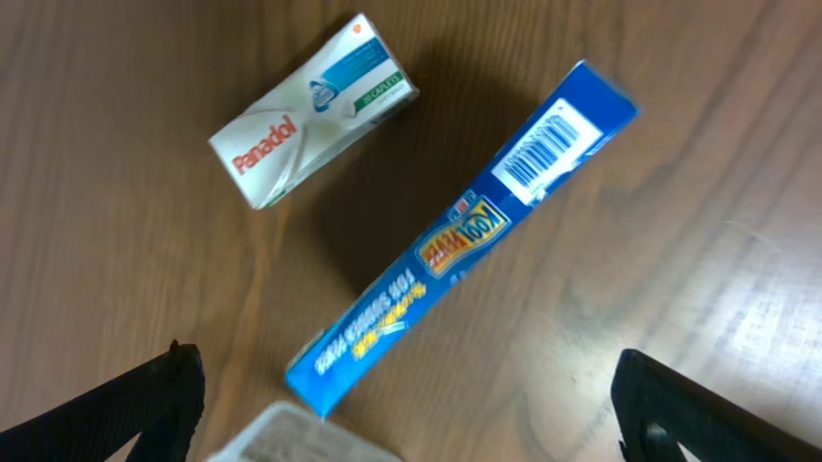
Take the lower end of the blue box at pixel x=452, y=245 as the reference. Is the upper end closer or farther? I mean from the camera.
closer
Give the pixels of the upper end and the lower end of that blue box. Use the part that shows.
x=612, y=85 and x=300, y=397
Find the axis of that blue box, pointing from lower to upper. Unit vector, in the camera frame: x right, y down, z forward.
[0.67, -0.71, -0.22]
